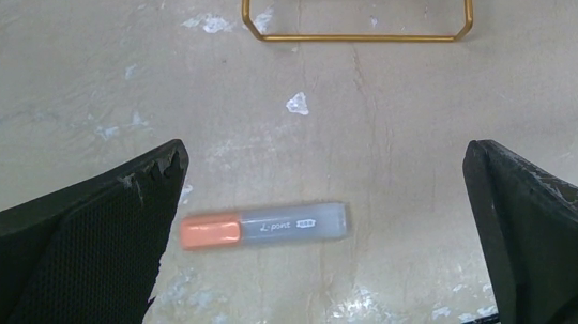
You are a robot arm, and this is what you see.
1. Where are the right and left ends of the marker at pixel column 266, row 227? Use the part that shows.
column 346, row 219 and column 180, row 235
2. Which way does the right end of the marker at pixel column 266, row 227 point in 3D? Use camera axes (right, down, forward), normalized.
(0.99, -0.08, -0.14)
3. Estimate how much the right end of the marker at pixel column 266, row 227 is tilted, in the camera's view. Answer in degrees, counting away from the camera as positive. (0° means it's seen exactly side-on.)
-11
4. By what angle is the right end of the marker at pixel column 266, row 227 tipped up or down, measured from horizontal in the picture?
Up by 5°.
